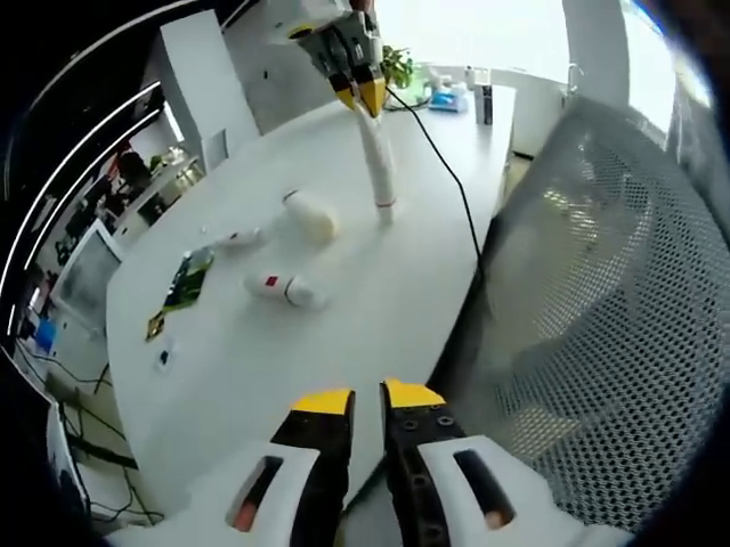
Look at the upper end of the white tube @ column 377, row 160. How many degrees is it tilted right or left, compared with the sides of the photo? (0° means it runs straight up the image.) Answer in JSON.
{"direction": "left", "degrees": 12}
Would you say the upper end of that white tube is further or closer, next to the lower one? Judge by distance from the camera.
closer
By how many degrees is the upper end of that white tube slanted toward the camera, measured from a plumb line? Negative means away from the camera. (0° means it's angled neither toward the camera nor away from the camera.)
1
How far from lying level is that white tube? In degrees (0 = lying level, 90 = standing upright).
89°
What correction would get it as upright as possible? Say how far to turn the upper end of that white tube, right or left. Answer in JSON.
{"turn": "left", "degrees": 1}
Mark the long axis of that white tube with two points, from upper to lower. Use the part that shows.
column 364, row 98 and column 389, row 224
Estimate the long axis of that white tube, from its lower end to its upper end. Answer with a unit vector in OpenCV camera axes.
x=-0.21, y=-0.61, z=-0.76
